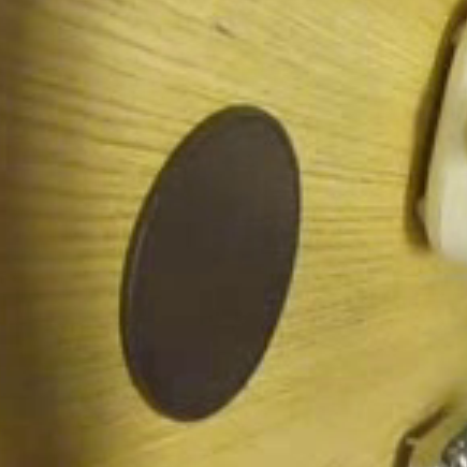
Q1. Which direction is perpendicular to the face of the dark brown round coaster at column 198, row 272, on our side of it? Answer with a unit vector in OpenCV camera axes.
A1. x=0.85, y=0.21, z=-0.47

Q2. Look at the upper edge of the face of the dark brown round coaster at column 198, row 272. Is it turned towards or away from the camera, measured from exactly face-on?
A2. Towards

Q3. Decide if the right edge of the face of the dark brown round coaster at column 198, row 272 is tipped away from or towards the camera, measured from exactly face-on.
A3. Away

